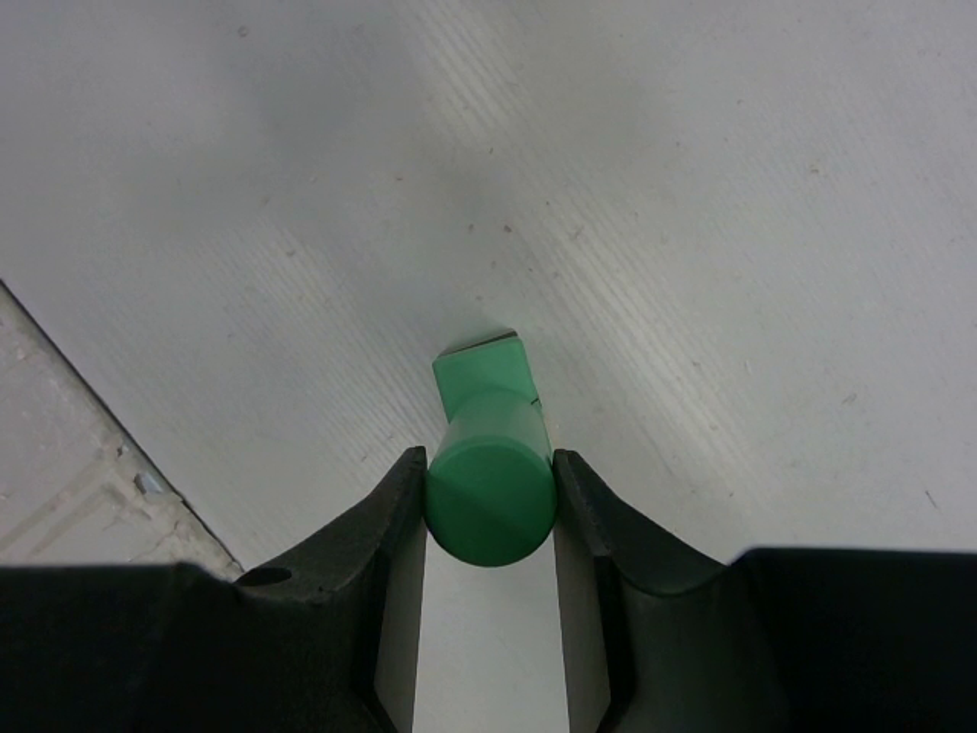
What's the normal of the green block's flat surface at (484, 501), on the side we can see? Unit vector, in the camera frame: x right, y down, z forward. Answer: x=0.00, y=0.06, z=-1.00
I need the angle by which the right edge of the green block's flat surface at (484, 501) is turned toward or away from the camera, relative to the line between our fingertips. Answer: away from the camera by 1 degree
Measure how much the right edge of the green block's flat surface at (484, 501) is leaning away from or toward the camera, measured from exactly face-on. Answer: toward the camera by 1 degree
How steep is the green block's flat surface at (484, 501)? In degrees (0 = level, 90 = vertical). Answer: 2 degrees
